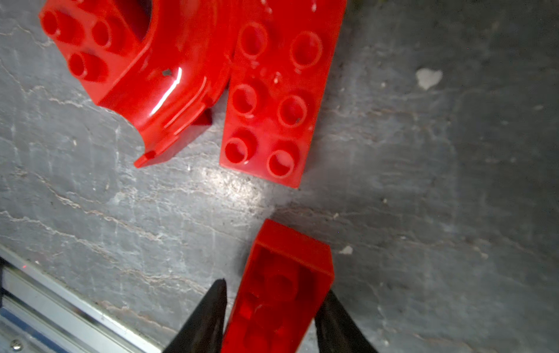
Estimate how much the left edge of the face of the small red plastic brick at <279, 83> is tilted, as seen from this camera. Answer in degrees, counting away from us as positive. 10
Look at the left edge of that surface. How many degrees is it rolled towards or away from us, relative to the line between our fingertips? 12 deg away
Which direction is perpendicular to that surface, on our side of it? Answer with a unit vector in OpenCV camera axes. (-0.17, 0.24, -0.96)
